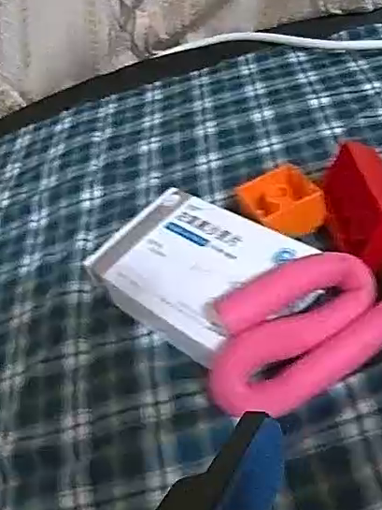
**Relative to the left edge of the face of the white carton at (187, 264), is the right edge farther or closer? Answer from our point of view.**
Closer.

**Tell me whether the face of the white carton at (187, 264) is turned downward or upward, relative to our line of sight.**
Up.

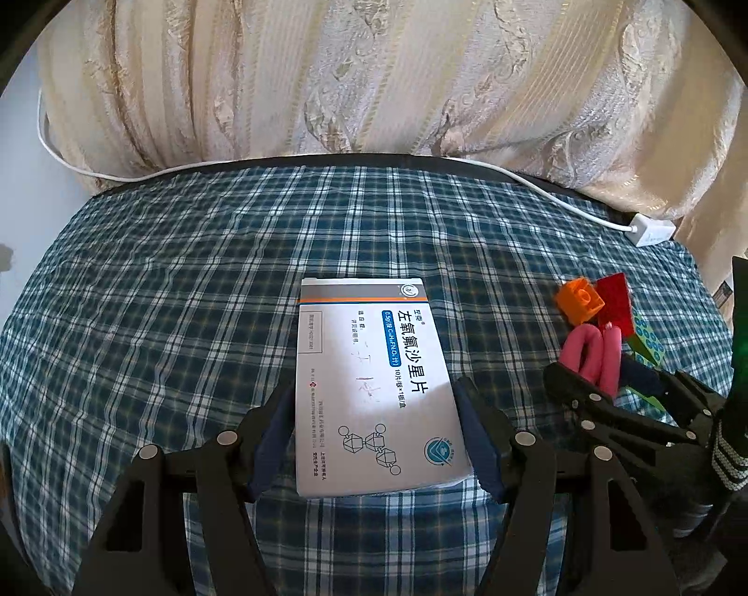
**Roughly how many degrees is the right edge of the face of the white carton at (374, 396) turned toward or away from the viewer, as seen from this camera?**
7° away.

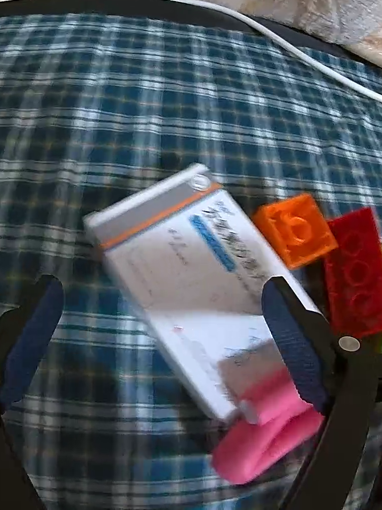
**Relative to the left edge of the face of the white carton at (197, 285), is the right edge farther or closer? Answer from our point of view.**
Farther.

